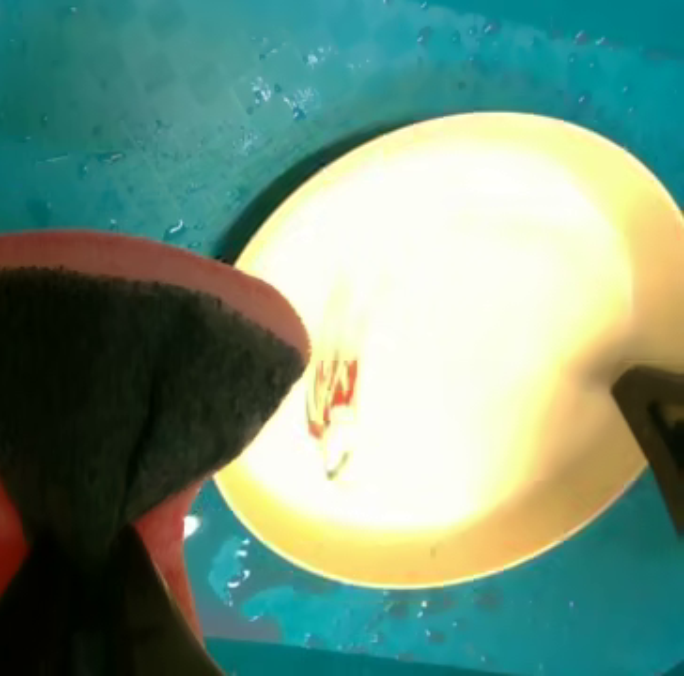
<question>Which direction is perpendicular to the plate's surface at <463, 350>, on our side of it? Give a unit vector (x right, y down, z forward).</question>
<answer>[0.38, 0.31, -0.87]</answer>
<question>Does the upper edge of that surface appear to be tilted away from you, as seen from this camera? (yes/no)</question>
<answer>No.</answer>
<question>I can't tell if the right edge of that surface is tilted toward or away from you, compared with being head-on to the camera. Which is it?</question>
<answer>Away.</answer>
